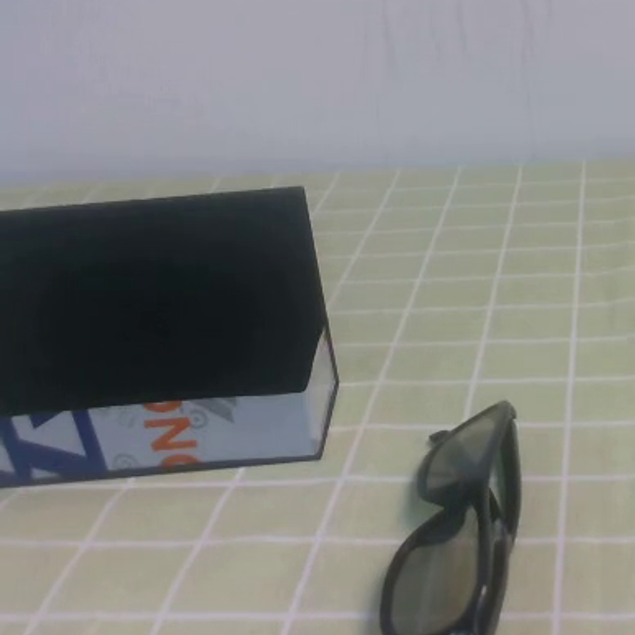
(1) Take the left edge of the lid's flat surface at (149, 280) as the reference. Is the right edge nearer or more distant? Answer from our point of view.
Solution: Nearer
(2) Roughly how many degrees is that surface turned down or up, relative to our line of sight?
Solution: Down by 7°
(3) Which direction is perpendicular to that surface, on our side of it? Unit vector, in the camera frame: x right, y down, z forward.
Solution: (-0.15, 0.14, -0.98)
